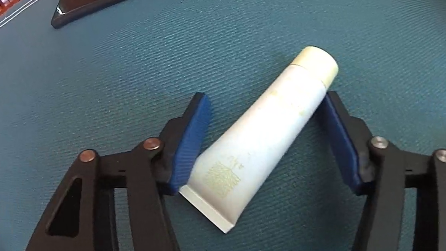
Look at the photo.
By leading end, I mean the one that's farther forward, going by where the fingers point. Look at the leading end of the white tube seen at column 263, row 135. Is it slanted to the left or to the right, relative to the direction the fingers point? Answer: To the right
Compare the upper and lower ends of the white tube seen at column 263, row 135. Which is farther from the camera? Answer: The upper end
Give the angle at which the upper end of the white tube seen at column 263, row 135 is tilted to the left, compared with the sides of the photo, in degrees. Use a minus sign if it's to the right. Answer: -38
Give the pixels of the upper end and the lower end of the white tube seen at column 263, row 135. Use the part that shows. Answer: column 325, row 51 and column 196, row 213
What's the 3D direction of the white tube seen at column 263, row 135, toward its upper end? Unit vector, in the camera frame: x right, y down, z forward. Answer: (0.65, -0.75, 0.15)
